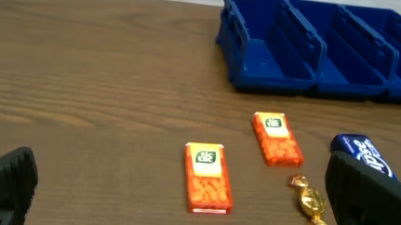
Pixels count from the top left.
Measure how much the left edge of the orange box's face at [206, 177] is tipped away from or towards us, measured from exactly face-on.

13 deg towards

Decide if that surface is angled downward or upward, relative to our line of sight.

up

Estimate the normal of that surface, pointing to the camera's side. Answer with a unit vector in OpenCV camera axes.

[0.17, -0.67, -0.72]

